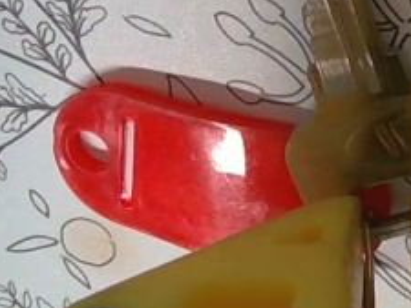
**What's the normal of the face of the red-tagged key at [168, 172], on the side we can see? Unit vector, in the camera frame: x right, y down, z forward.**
(-0.41, 0.48, -0.78)

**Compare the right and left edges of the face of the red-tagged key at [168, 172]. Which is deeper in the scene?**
Left.

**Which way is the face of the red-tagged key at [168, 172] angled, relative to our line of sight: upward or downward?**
Down.

